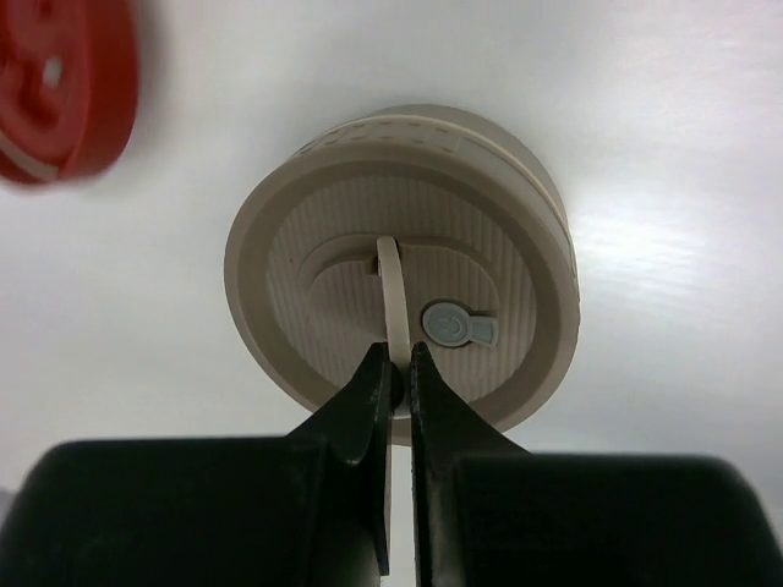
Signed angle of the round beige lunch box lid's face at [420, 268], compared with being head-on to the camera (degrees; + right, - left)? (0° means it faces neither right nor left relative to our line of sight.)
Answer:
-8
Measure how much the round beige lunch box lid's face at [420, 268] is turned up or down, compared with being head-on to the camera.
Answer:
25° down
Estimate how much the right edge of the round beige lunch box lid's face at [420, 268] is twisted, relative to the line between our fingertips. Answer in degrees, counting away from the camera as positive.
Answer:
-9
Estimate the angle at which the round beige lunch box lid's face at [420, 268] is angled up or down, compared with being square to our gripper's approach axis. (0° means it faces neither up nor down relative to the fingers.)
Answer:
22° up
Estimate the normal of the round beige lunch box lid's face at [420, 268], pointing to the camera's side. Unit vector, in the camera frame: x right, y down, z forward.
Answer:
x=-0.18, y=0.46, z=-0.87
